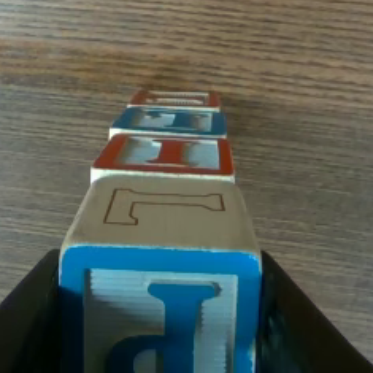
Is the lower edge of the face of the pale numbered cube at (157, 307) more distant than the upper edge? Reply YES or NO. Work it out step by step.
Normal (right, down, forward): x=-0.04, y=0.33, z=-0.94
Result: YES
